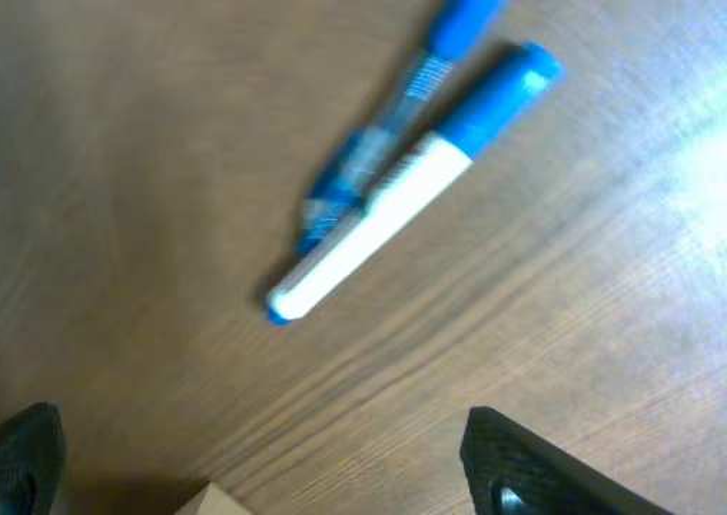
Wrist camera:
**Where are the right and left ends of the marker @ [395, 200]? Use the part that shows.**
[547, 52] and [270, 320]

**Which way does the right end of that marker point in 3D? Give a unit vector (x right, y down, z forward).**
x=0.69, y=-0.66, z=-0.29

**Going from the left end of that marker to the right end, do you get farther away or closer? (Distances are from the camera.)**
closer

